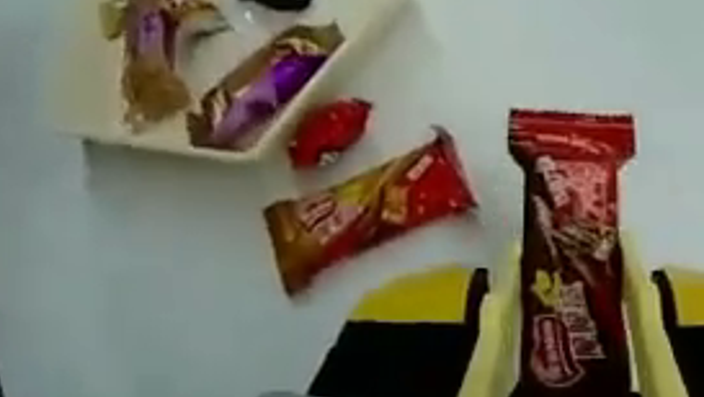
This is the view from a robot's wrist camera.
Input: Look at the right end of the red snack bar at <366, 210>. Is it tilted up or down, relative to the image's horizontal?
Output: Up
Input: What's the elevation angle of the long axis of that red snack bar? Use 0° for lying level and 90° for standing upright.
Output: 1°
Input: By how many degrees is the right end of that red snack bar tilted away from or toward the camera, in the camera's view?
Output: Toward the camera by 11°
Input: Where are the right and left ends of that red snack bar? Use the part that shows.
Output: <465, 166> and <267, 252>
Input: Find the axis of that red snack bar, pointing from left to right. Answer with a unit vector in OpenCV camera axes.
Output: x=0.90, y=-0.40, z=-0.19
